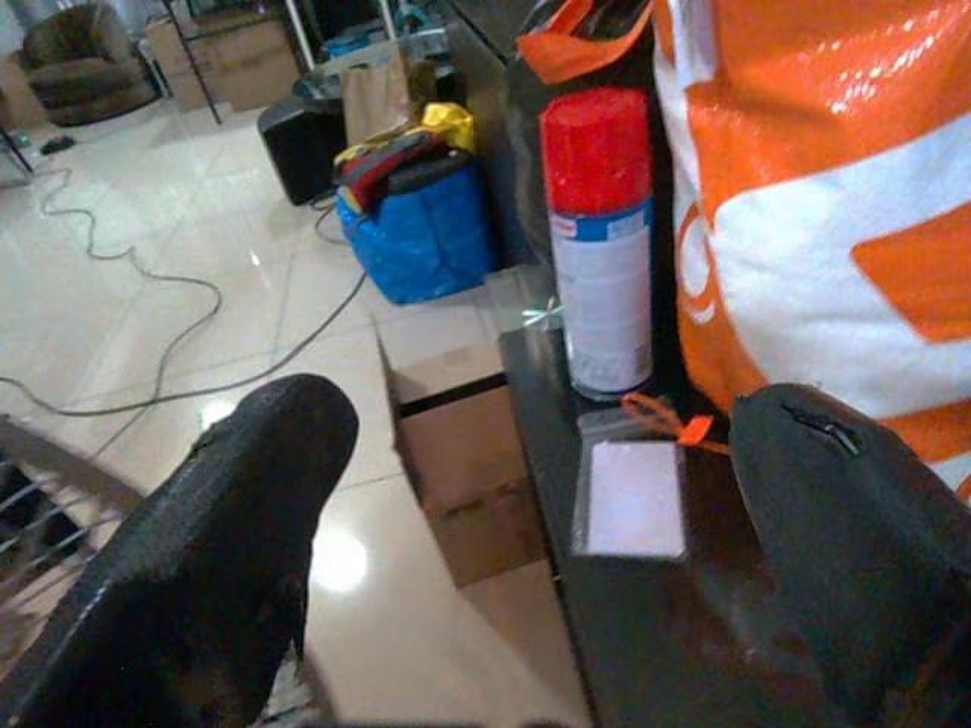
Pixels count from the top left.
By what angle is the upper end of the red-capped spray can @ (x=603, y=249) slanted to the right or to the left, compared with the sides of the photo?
Left by 2°.
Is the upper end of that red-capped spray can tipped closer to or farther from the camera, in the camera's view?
Closer.
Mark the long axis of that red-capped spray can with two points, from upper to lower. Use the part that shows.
(x=597, y=88) and (x=609, y=398)
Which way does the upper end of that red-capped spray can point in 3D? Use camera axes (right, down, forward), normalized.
[-0.15, -0.77, -0.62]
